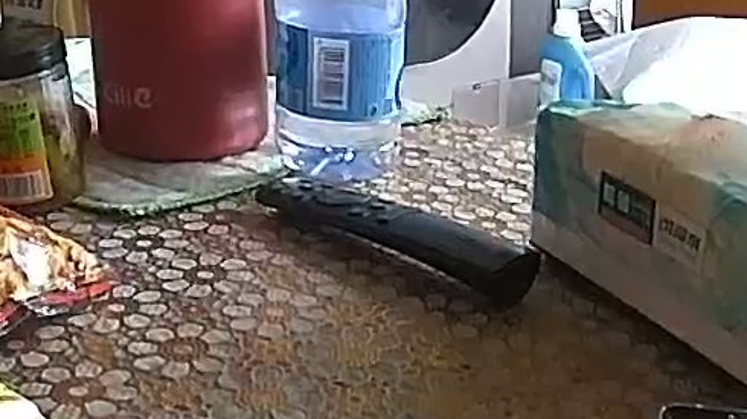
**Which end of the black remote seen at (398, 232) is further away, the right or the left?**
The left end.

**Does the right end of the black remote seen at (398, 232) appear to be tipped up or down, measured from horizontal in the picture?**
Down.

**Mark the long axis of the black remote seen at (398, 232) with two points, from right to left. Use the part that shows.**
(536, 282) and (257, 185)

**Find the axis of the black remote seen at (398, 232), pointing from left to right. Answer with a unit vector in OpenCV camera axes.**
[0.78, 0.24, -0.59]

